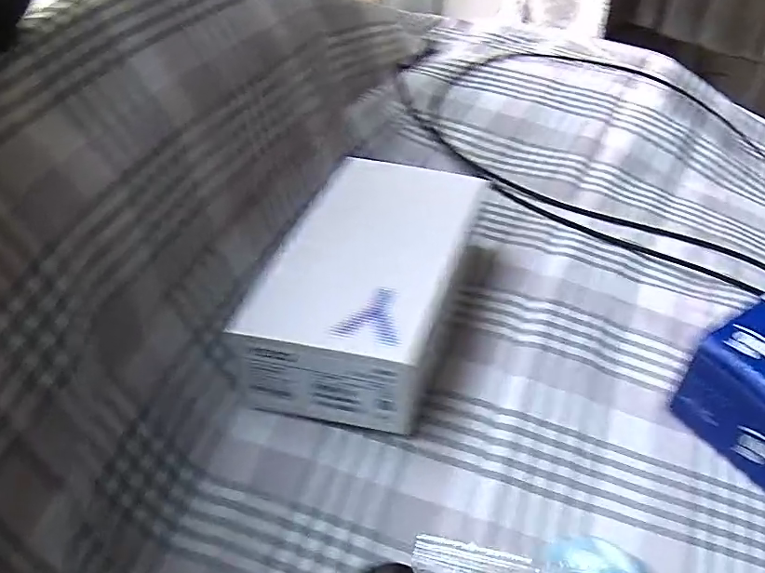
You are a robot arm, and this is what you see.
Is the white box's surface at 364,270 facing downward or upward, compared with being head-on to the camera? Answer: upward
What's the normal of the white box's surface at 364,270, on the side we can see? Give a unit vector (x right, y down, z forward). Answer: x=0.02, y=-0.78, z=-0.63
